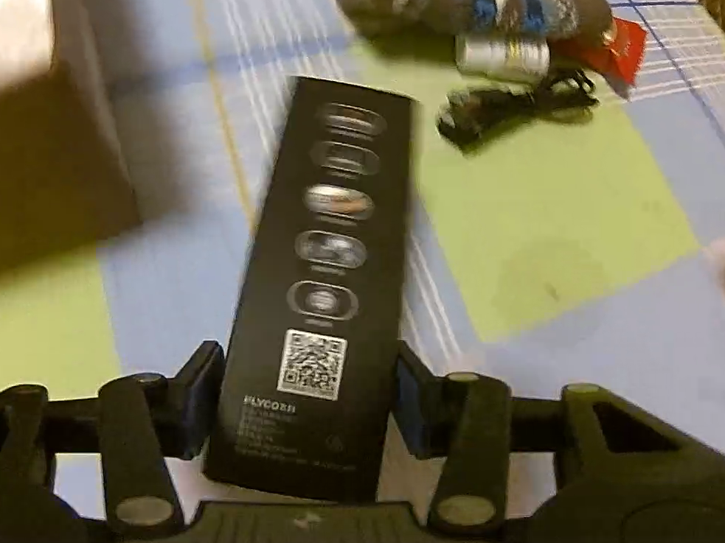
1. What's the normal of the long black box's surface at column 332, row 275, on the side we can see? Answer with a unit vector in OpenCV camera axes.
[0.15, -0.36, -0.92]
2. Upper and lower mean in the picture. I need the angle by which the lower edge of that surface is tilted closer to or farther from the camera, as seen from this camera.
21° closer
